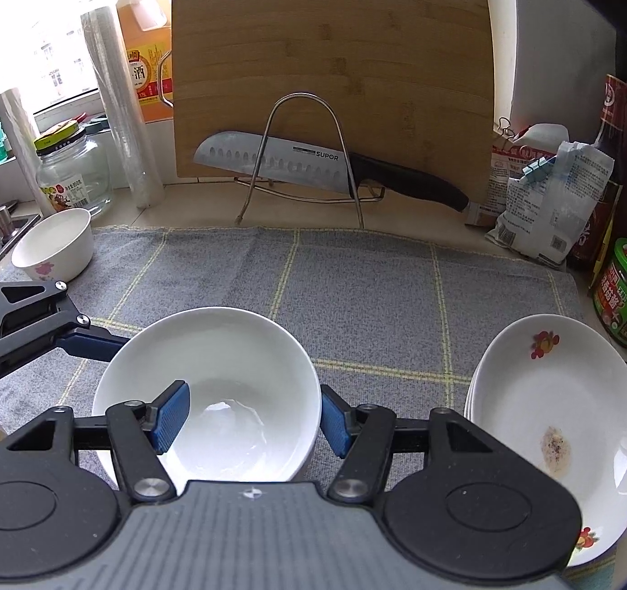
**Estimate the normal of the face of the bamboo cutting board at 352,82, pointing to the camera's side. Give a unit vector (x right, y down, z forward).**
x=-0.15, y=0.44, z=-0.89

